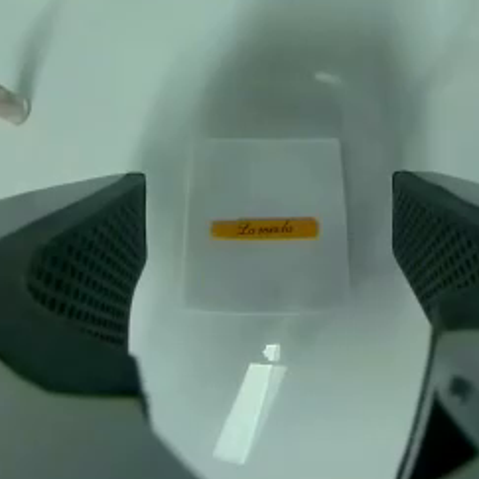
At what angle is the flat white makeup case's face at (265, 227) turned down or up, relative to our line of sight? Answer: 3° down
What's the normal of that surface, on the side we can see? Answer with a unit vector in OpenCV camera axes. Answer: [-0.10, 0.09, -0.99]
